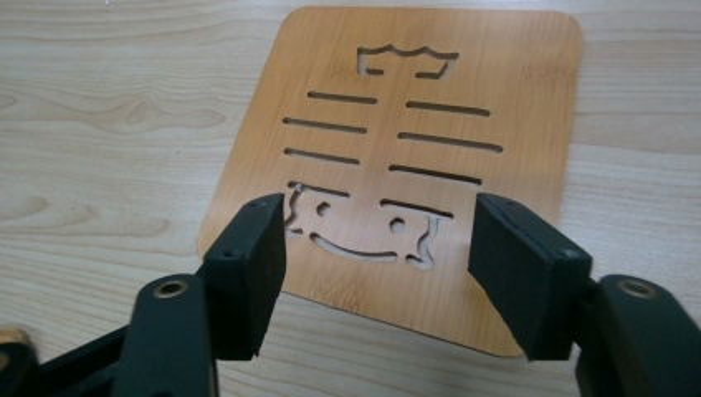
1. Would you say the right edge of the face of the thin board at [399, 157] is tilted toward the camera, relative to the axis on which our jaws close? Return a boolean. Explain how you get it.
Normal (right, down, forward): (-0.24, -0.31, -0.92)
Line between the fingertips: (1.00, 0.01, 0.01)
Result: true
